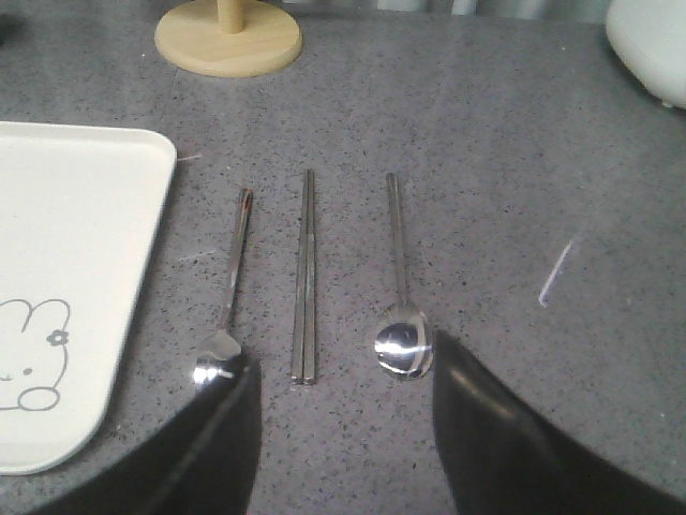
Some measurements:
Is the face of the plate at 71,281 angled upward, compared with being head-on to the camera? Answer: yes
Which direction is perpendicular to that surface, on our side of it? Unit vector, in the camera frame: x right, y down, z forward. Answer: (0.08, -0.64, -0.76)
